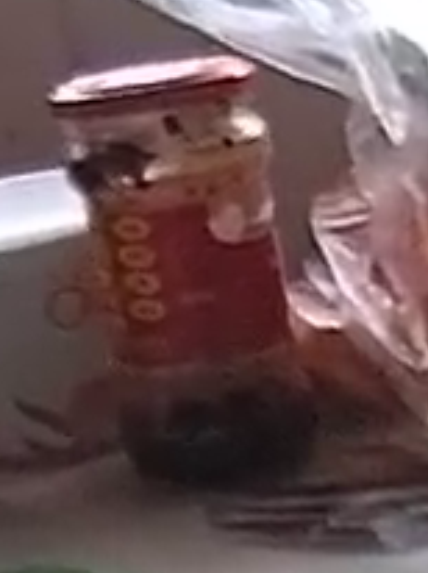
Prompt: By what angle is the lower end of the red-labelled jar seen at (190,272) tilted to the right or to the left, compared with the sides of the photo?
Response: 8 degrees right

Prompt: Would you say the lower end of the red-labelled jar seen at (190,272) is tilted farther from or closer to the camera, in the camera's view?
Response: Farther

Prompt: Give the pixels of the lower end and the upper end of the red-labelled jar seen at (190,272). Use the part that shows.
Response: (217,486) and (159,60)

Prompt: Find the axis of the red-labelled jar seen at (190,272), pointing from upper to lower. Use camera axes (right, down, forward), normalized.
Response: (0.10, 0.96, 0.26)

